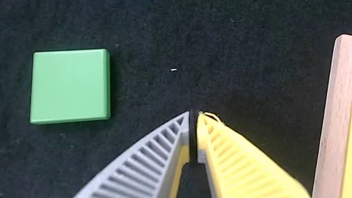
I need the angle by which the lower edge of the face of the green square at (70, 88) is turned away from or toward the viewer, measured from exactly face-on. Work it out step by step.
Normal (right, down, forward): [-0.05, -0.16, -0.99]
Result: toward by 12 degrees

